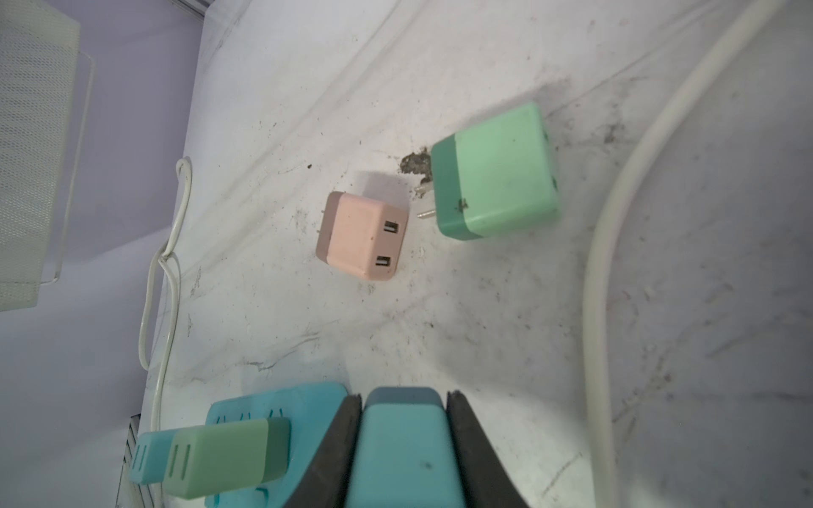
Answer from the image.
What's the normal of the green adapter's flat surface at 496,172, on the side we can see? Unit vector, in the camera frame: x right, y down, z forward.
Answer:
(-0.57, -0.08, -0.82)
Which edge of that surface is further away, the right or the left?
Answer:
The left edge.
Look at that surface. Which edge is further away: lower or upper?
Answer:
The upper edge.
